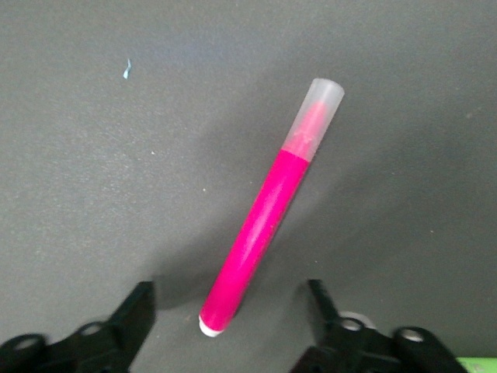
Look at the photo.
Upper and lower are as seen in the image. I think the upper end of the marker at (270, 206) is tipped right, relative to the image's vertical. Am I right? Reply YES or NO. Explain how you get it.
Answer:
Ends: upper (330, 80); lower (207, 335)
Result: YES
